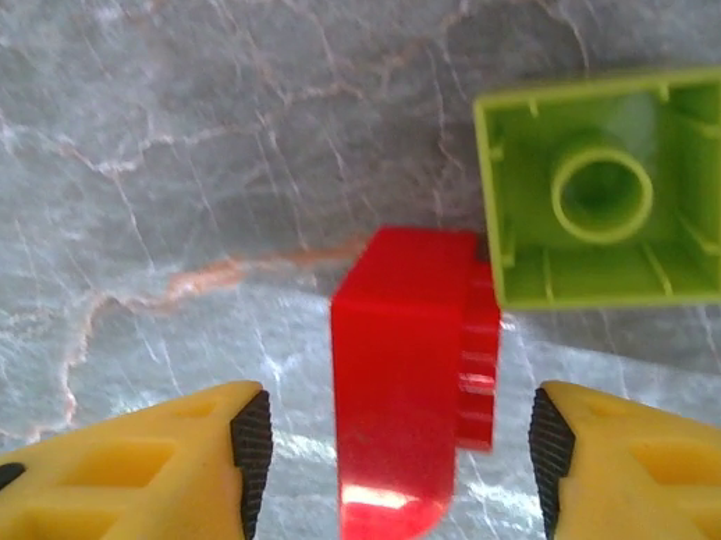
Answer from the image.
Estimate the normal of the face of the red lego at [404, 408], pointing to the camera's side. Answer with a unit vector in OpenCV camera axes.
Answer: [-0.27, 0.39, -0.88]
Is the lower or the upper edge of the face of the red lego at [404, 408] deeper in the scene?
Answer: lower
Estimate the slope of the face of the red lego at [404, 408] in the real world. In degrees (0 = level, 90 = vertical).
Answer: 2 degrees
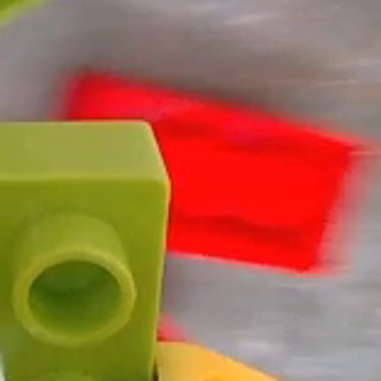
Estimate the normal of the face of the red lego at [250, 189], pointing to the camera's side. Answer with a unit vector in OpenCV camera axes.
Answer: [0.45, 0.32, -0.83]
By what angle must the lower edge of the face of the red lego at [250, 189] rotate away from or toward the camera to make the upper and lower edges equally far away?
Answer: turn it toward the camera by 22 degrees
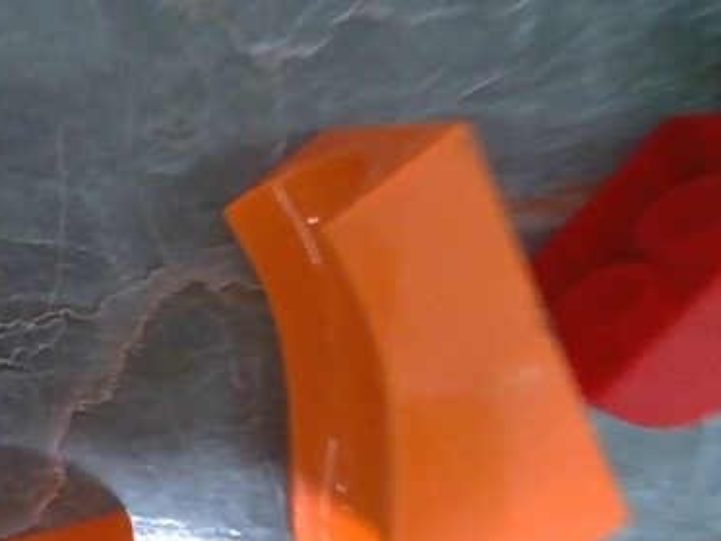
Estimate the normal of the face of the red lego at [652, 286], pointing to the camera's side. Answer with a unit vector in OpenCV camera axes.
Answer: [-0.58, -0.67, -0.46]
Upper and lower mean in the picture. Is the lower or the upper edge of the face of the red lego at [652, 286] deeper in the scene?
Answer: upper
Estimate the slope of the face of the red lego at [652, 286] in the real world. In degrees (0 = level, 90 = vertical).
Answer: 90 degrees
